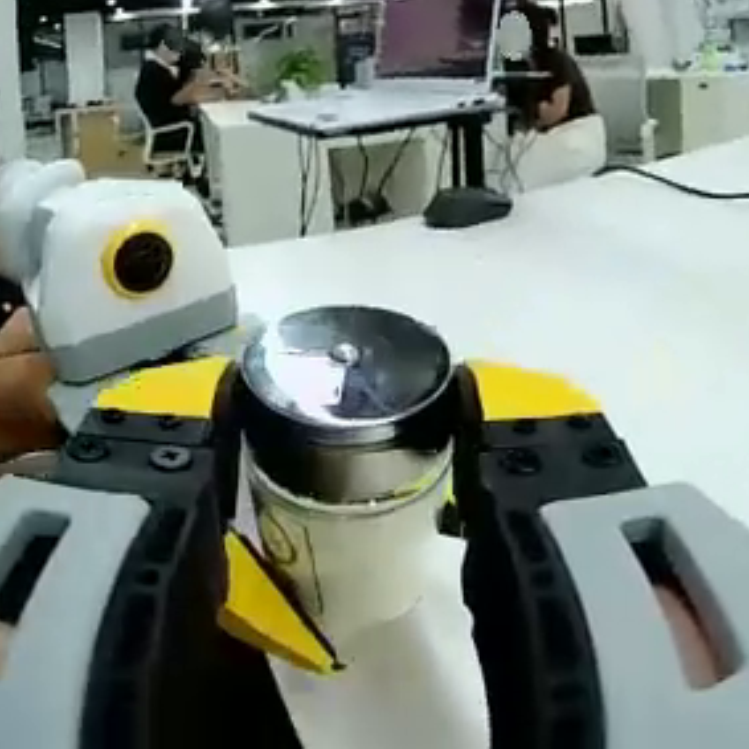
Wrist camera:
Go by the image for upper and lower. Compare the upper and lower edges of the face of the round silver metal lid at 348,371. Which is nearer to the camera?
lower
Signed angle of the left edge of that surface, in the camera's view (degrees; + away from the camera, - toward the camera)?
0
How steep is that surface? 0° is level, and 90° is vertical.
13°
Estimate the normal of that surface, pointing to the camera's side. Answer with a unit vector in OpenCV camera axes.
x=0.03, y=-0.72, z=-0.69
